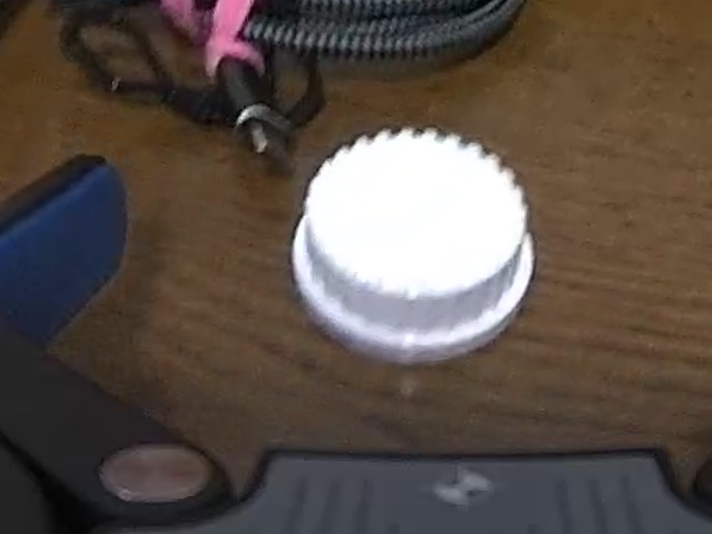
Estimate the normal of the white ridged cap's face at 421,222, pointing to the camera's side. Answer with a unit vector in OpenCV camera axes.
(-0.02, -0.58, -0.81)
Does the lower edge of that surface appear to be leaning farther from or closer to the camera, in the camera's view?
Closer.
